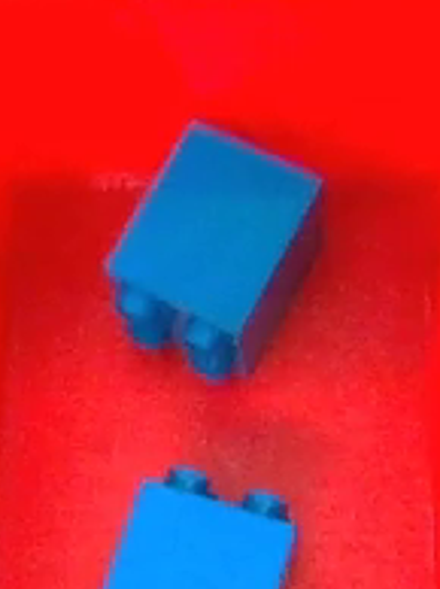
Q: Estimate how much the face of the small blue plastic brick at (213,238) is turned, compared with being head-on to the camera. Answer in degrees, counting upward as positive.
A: 23
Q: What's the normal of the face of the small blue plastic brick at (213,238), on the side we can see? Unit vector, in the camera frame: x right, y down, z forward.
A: x=-0.08, y=-0.34, z=-0.94
